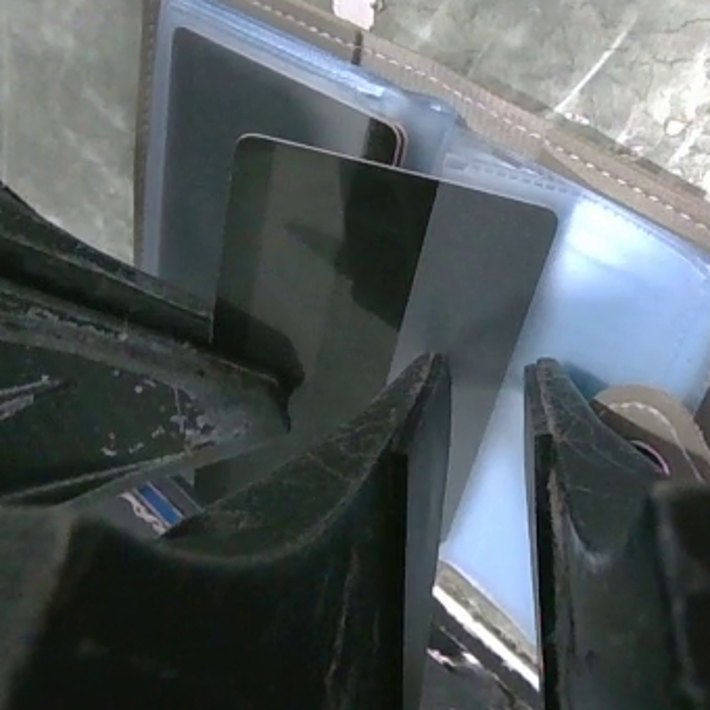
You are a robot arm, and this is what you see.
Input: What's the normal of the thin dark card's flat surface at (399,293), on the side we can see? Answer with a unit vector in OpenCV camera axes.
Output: x=-0.25, y=0.51, z=-0.83
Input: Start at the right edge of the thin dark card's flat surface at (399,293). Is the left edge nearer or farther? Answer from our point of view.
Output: Farther
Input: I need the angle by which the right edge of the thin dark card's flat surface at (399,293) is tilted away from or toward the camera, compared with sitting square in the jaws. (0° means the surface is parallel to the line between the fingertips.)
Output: Toward by 4 deg
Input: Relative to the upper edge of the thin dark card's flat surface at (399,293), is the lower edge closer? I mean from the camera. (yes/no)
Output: No
